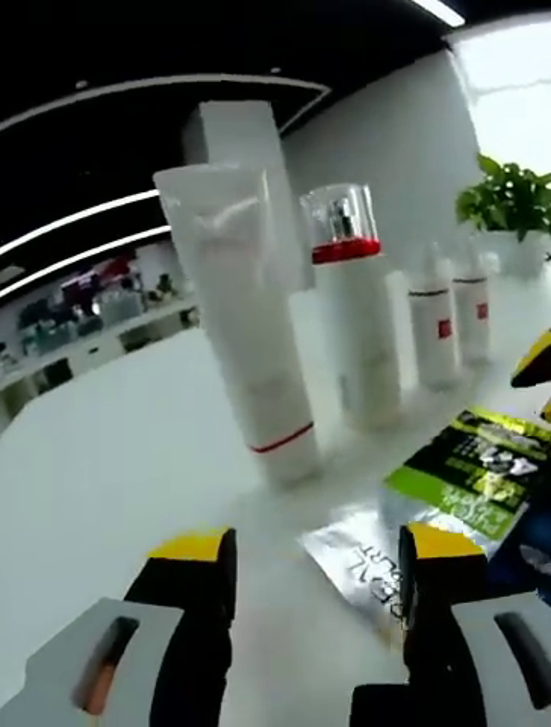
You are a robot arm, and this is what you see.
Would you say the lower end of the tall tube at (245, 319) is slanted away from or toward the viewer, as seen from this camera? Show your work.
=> Ends: lower (293, 481); upper (206, 157)
Axis, upper to lower (right, down, forward): (0.25, 0.93, 0.26)
Result: away from the viewer
